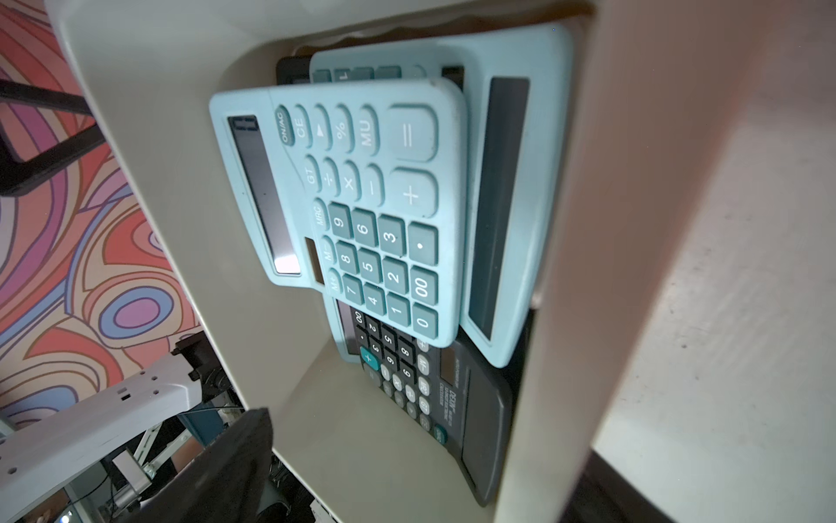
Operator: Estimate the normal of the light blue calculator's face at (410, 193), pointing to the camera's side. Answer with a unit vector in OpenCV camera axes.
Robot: x=-0.48, y=0.46, z=-0.74
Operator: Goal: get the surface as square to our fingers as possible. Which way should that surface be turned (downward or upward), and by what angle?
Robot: Turn it upward by 6 degrees.
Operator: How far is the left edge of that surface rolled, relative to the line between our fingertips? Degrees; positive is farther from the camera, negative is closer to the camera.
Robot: 30
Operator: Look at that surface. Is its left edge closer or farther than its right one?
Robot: Farther.
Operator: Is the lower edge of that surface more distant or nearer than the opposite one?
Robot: More distant.
